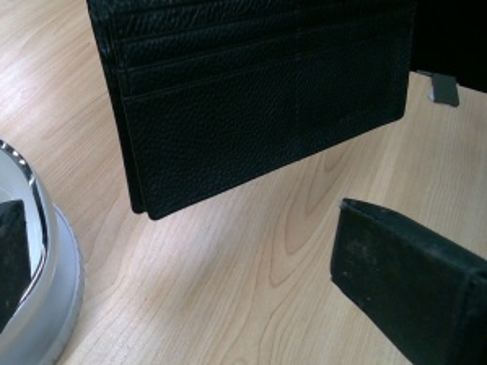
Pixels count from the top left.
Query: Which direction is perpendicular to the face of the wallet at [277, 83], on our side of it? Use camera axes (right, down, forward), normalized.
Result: x=0.56, y=0.29, z=-0.78
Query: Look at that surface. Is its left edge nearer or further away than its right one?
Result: nearer
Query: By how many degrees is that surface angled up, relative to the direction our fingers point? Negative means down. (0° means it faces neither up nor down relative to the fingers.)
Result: -2
